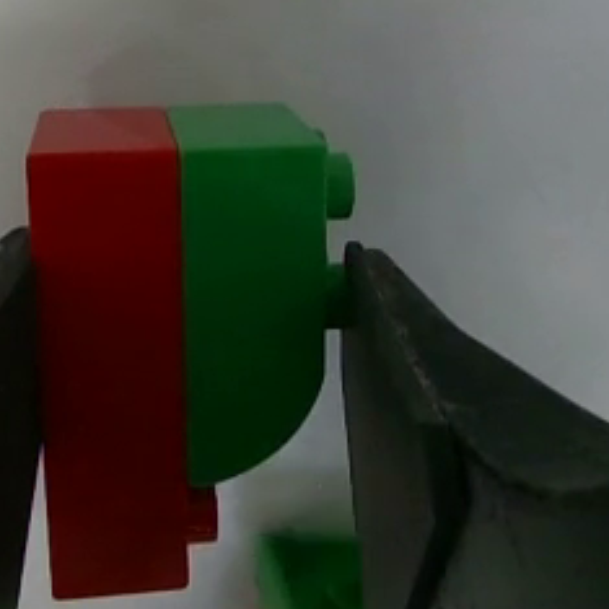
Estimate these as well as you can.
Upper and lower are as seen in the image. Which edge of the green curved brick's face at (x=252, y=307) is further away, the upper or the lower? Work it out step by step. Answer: Normal (right, down, forward): x=0.22, y=0.31, z=-0.92
Result: The lower edge.
